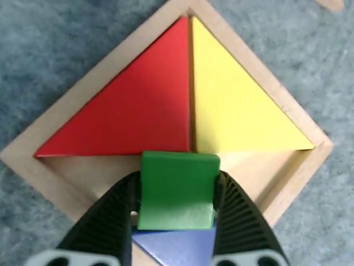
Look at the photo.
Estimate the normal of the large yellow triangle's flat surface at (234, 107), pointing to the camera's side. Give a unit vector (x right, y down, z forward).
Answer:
(0.22, 0.00, -0.97)
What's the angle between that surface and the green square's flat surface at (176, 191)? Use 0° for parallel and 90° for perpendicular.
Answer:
6 degrees
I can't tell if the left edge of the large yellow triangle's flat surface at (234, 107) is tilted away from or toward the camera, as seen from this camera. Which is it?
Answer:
toward
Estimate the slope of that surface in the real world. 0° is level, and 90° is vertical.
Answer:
1 degree
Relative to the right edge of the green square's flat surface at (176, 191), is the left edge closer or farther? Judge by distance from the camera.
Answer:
closer
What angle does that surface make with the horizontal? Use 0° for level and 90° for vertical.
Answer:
6 degrees
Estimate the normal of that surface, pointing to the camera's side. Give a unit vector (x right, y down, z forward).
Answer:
(0.14, 0.06, -0.99)
